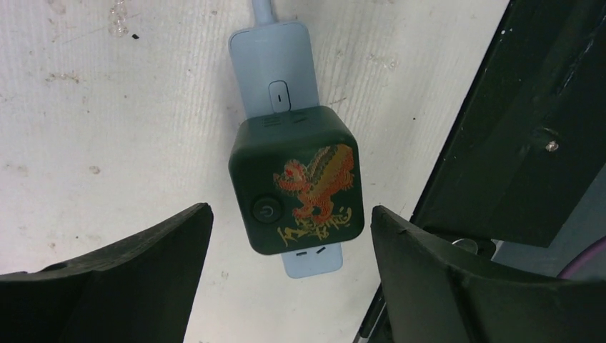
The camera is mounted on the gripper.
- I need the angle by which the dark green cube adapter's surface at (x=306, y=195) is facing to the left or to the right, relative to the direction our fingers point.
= 5° to the right
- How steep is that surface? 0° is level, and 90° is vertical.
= 1°
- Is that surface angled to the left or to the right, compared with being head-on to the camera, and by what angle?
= 6° to the right
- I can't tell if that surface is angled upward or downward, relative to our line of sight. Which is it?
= downward
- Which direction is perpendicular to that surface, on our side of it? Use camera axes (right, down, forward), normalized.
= (0.08, 0.41, -0.91)
